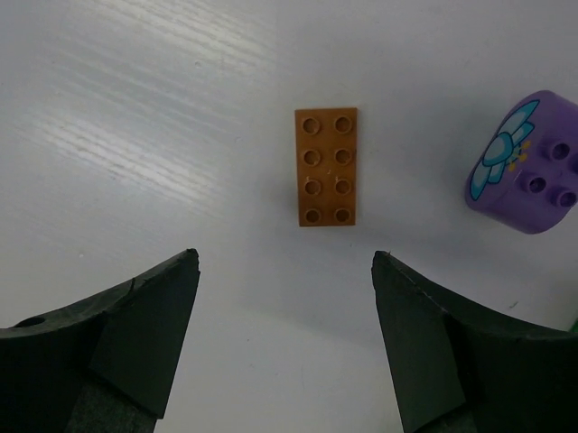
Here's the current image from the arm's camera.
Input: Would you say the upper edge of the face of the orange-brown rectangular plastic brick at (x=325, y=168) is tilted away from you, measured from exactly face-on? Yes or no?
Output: no
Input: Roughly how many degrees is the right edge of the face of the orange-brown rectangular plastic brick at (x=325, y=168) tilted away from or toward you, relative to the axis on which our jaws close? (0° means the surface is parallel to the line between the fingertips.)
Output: 2° toward
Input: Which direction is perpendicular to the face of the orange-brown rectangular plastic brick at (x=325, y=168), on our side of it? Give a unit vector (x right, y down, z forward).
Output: x=-0.06, y=0.32, z=-0.95
